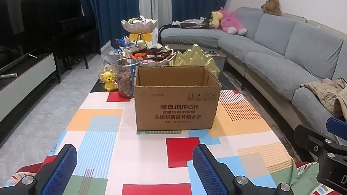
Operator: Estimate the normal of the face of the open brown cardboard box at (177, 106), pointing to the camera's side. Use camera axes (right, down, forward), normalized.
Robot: [0.11, 0.53, -0.84]
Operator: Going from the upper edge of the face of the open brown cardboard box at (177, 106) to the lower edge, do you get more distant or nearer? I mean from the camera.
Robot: more distant
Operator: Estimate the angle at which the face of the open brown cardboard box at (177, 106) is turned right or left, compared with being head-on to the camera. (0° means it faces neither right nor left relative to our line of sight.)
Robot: 9 degrees right
